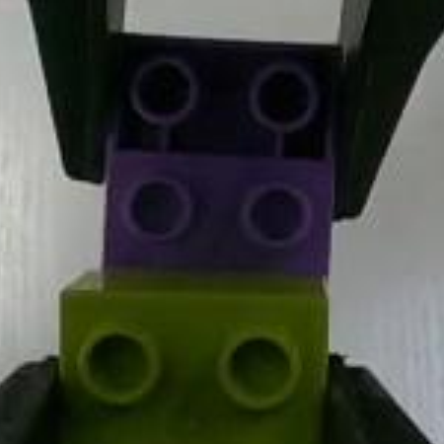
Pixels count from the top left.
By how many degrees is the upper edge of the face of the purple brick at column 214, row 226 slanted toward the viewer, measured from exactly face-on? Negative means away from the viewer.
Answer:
6
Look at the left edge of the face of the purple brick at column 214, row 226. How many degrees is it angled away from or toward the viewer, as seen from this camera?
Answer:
2° away
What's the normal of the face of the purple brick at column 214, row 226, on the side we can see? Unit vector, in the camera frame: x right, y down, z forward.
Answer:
x=-0.04, y=0.10, z=-0.99
